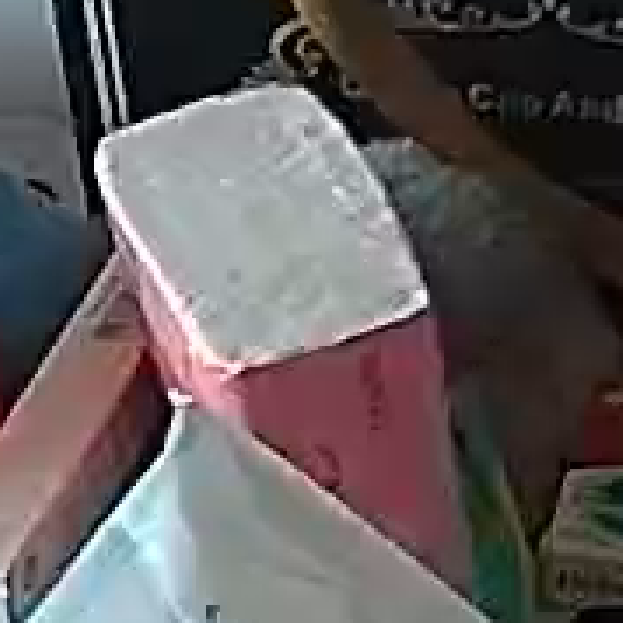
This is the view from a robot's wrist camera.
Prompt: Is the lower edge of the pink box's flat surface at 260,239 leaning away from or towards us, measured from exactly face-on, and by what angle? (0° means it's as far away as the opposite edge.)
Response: Towards us by 51°.

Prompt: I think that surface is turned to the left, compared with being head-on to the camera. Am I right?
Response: Yes.

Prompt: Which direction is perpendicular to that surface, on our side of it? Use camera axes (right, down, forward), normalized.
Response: [-0.15, -0.75, -0.65]

